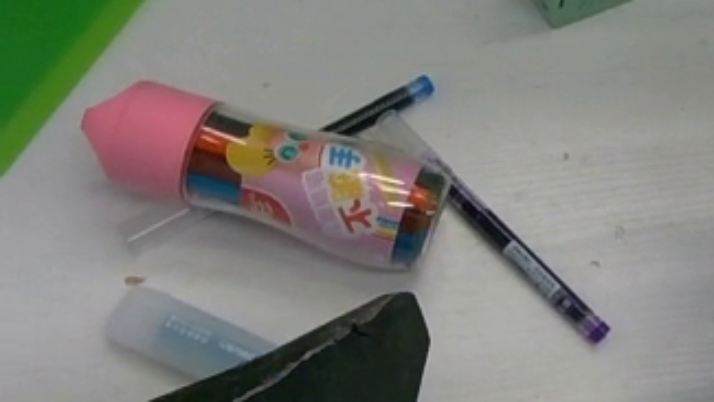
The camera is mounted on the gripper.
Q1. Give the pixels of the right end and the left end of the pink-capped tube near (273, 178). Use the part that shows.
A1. (436, 228) and (82, 119)

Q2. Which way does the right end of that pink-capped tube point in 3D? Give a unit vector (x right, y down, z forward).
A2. [0.94, 0.31, -0.14]

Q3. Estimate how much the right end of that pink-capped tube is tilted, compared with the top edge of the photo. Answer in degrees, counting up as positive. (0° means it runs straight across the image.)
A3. -17

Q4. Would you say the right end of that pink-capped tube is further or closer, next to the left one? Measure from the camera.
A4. Closer.

